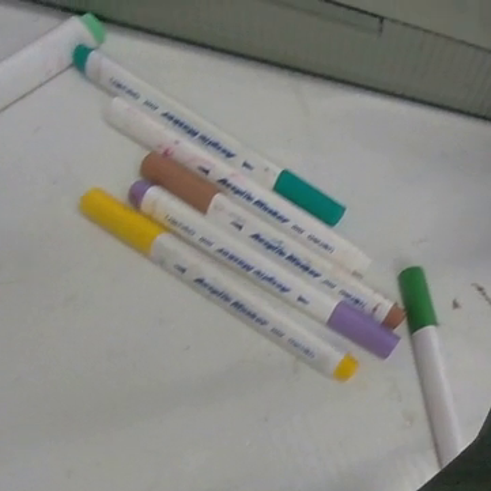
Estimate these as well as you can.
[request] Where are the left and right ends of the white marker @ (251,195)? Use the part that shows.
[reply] (107,105) and (367,268)
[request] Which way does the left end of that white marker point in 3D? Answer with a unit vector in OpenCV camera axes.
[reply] (-0.80, -0.53, 0.28)
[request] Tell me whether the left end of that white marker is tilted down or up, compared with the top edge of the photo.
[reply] Up
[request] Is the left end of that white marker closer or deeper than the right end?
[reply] Deeper
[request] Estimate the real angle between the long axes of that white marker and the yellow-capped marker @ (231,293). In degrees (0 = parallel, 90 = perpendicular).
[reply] 3 degrees
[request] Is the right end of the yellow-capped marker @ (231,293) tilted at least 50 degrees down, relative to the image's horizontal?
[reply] No
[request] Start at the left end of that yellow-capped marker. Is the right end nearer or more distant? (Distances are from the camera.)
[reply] Nearer
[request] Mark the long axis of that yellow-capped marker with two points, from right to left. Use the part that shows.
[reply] (353,374) and (83,195)
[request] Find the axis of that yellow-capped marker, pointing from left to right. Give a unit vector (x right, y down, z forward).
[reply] (0.77, 0.57, -0.30)
